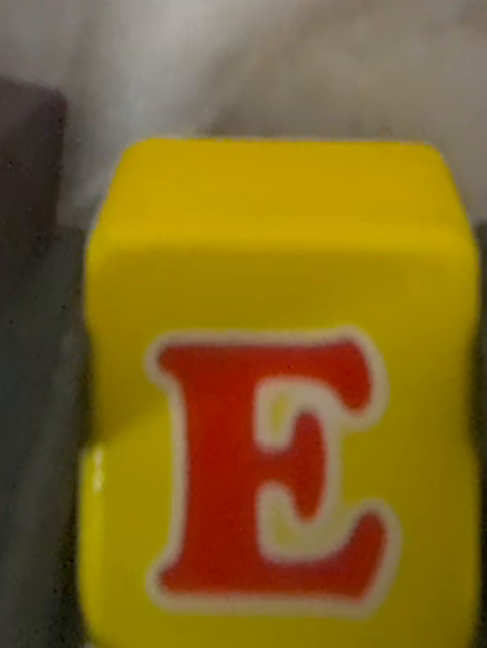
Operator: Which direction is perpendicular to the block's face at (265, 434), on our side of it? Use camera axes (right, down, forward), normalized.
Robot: x=-0.03, y=0.41, z=-0.91
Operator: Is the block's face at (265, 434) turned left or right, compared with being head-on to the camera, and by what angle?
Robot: Left by 1°
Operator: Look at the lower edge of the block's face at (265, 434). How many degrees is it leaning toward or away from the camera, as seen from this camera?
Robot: Away by 28°
